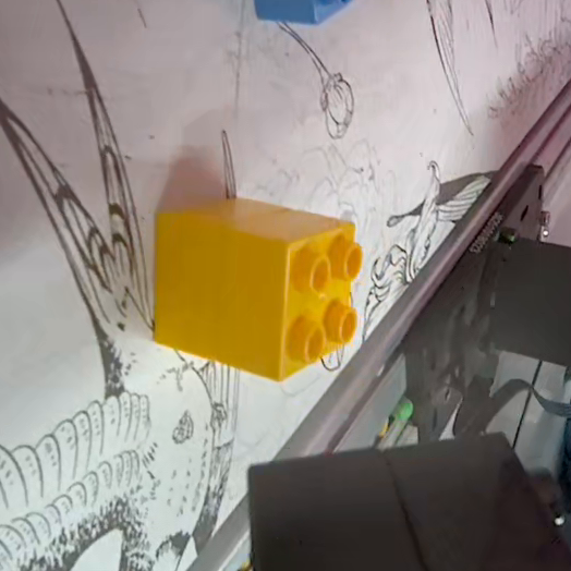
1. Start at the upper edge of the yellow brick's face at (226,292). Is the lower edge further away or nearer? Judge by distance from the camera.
further away
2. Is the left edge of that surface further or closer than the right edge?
further
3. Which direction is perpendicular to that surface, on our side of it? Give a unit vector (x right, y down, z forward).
x=-0.55, y=0.19, z=-0.81
